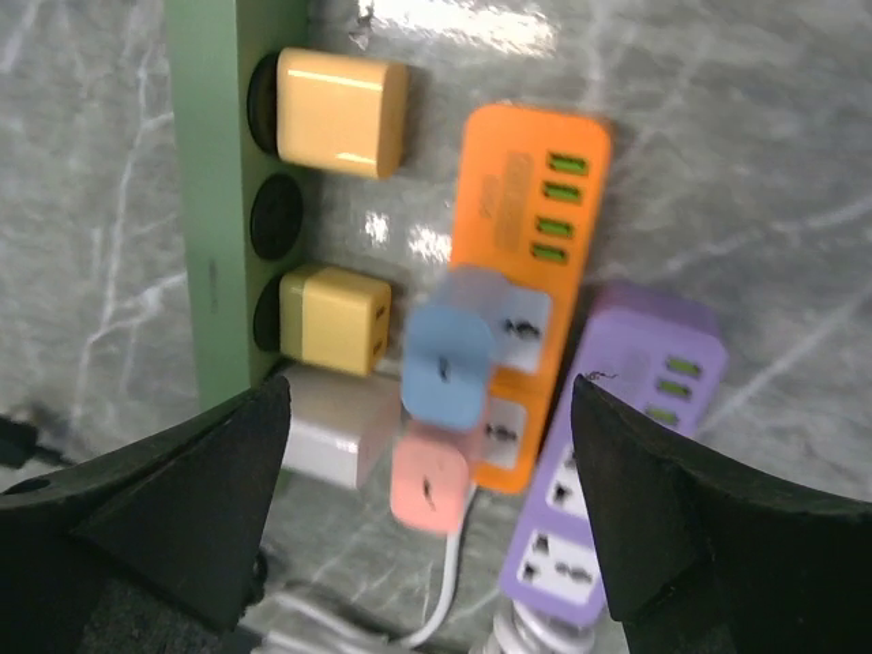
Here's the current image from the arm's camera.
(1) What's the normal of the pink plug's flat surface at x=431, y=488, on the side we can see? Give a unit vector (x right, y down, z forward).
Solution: [-0.29, 0.40, -0.87]
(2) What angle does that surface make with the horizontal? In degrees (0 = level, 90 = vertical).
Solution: 1°
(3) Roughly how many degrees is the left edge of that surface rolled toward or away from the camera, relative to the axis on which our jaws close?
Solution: 15° away
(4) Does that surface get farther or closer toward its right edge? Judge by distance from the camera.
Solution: closer
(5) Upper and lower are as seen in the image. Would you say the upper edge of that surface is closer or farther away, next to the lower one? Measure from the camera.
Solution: closer
